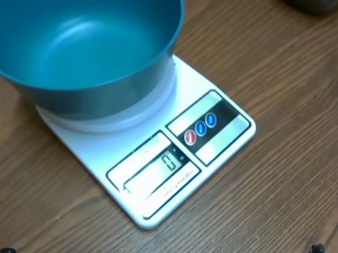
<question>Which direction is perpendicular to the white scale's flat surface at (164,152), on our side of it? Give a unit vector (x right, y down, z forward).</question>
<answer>x=0.09, y=-0.48, z=-0.87</answer>
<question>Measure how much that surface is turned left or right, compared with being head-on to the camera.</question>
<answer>5° right</answer>
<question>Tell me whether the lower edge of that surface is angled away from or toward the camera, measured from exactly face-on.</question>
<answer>Toward</answer>
